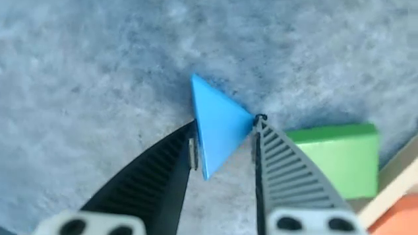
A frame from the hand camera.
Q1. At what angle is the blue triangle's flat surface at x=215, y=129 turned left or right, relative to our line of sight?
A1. 14 degrees right

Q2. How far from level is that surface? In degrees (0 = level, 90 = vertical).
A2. 17 degrees

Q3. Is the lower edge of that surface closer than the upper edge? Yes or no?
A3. No

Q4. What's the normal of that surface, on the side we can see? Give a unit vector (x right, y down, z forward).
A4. [0.20, 0.41, -0.89]

